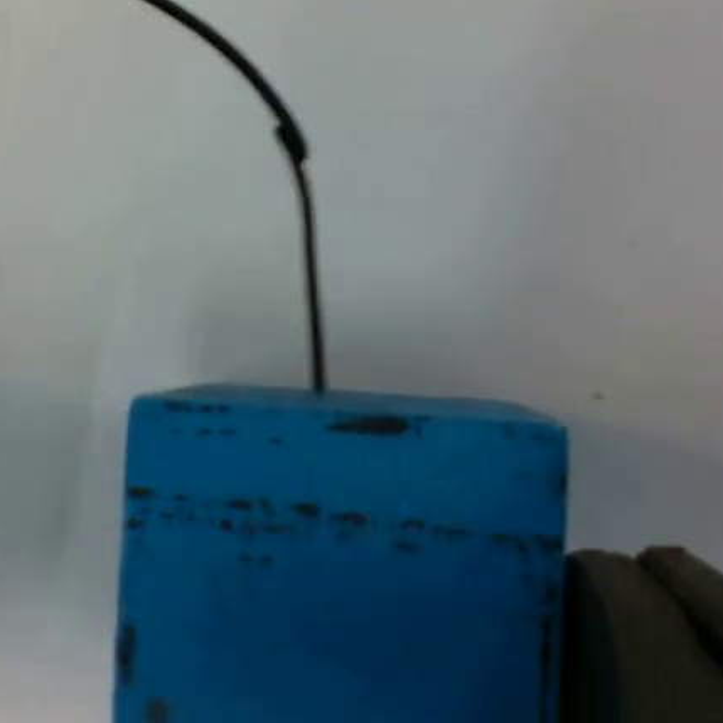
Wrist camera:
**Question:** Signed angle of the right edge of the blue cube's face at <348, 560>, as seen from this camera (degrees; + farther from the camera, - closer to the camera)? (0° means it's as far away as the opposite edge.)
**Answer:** -4

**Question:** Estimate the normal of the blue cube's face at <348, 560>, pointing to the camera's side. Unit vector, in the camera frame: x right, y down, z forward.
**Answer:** [-0.05, -0.06, -1.00]

